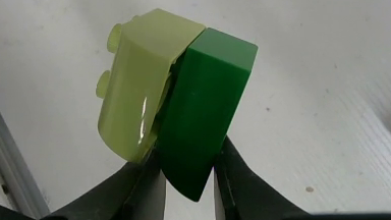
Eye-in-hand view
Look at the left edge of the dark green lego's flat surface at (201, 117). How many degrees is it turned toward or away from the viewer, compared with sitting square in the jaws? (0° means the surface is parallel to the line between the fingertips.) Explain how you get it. Normal (right, down, forward): x=0.07, y=0.43, z=-0.90
Line between the fingertips: x=1.00, y=-0.01, z=-0.03
Result: 6° toward
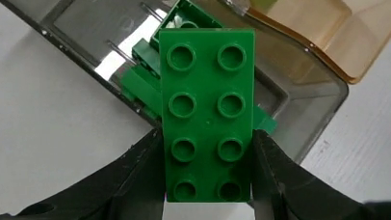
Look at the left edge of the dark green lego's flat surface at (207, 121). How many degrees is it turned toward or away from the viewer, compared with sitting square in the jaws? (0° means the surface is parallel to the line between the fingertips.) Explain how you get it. Normal (right, down, forward): x=-0.03, y=0.26, z=-0.96
Line between the fingertips: x=1.00, y=-0.01, z=-0.07
Result: 2° toward
